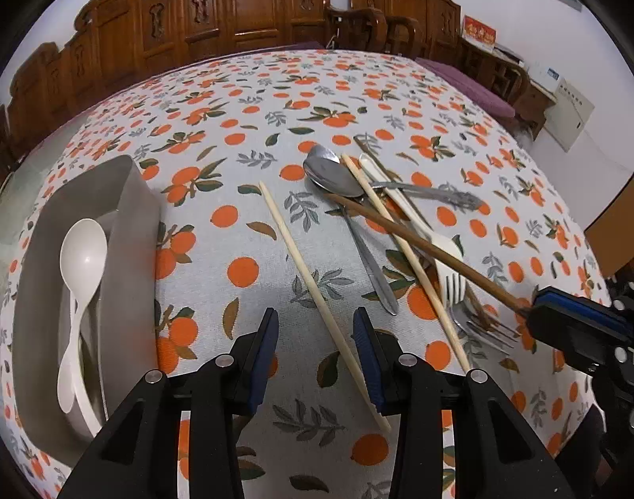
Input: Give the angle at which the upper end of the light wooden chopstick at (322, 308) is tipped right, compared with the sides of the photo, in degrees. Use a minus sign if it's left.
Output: -27
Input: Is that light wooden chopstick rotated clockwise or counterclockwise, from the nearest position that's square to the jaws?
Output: counterclockwise
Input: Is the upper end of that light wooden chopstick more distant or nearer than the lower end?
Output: more distant
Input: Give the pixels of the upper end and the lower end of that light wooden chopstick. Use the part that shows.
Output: (261, 181) and (387, 432)
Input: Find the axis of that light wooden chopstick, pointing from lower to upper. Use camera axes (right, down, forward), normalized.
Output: [-0.43, -0.80, 0.41]
